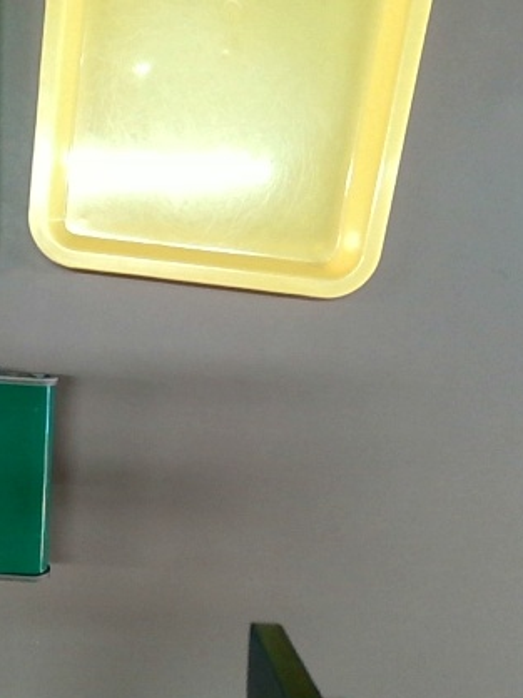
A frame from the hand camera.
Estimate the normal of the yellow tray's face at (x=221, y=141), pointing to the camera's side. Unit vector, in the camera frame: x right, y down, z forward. (0.20, 0.15, -0.97)
